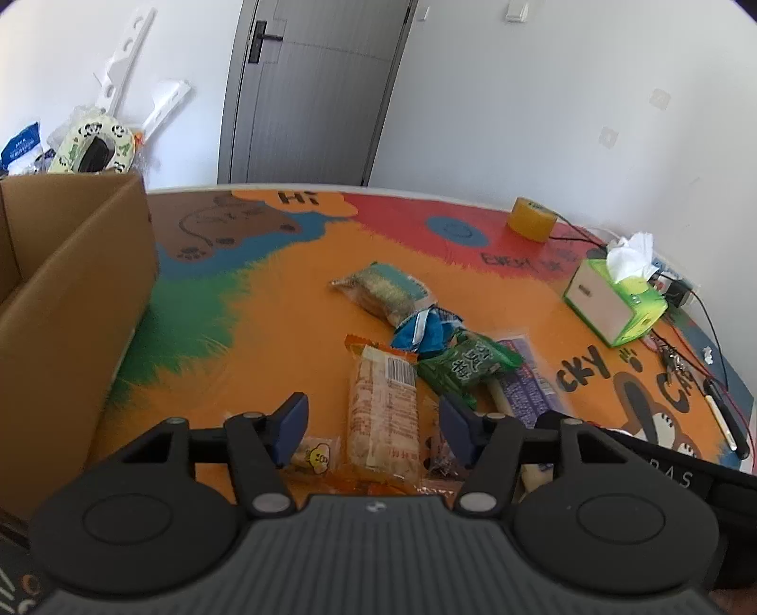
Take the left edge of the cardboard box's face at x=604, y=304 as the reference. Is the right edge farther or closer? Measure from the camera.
closer
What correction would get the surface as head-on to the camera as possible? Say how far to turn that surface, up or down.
turn it up by 5 degrees
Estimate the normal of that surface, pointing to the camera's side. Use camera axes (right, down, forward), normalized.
(-0.90, 0.08, -0.43)
